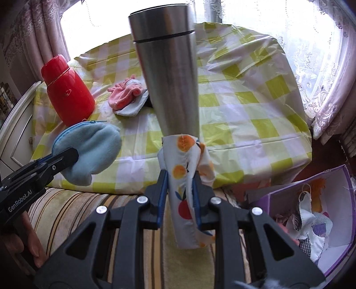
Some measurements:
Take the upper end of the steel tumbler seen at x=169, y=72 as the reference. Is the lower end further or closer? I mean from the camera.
further
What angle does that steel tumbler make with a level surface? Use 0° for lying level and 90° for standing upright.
89 degrees
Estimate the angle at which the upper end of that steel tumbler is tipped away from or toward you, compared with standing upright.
0 degrees
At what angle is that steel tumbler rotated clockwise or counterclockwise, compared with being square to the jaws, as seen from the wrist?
CCW by 11 degrees
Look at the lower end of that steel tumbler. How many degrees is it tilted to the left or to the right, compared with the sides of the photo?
right by 12 degrees
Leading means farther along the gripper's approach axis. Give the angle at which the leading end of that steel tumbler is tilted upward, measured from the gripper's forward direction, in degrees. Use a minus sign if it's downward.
-52
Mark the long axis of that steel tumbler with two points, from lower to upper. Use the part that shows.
x=183, y=140 and x=155, y=6
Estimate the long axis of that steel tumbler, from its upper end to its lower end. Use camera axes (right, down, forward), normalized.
[0.15, 0.56, 0.81]
